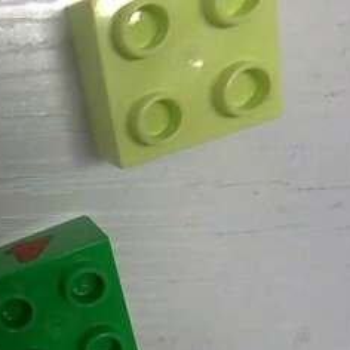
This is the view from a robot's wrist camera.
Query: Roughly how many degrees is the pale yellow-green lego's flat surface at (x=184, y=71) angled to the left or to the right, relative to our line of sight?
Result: 21 degrees right
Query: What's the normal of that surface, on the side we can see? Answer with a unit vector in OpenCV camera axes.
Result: [0.34, 0.21, -0.92]
